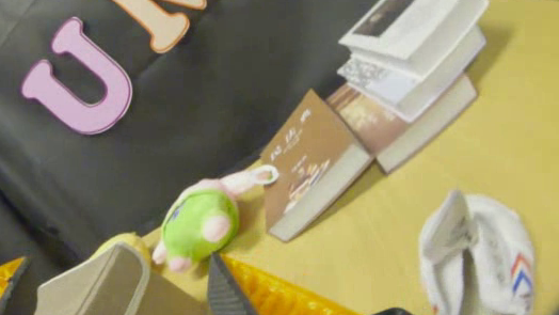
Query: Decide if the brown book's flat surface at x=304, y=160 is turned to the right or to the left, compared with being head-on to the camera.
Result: To the left.
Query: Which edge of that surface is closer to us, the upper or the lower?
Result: The lower edge.
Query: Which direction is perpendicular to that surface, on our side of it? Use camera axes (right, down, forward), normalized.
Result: (-0.77, -0.54, -0.33)
